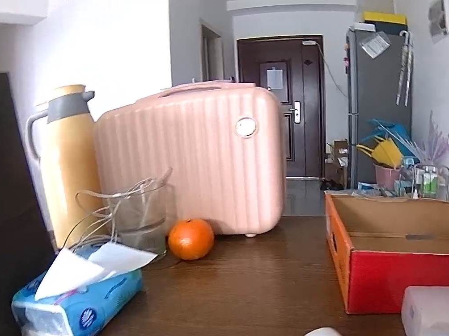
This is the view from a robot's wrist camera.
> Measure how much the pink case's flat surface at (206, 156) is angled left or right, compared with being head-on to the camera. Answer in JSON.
{"direction": "left", "degrees": 15}
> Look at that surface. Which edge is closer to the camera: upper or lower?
upper
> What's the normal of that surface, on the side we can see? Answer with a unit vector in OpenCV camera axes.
[-0.20, 0.18, -0.96]
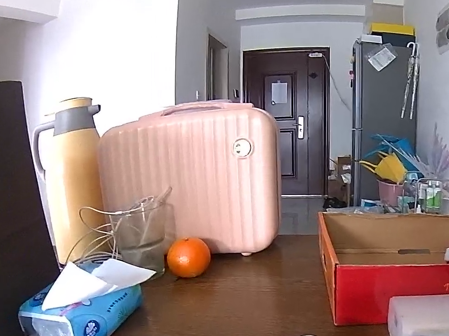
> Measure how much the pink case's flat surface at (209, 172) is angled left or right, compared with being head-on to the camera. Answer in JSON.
{"direction": "left", "degrees": 14}
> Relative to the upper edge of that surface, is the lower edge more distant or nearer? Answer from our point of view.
more distant
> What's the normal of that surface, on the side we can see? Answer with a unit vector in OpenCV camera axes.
[-0.21, 0.12, -0.97]
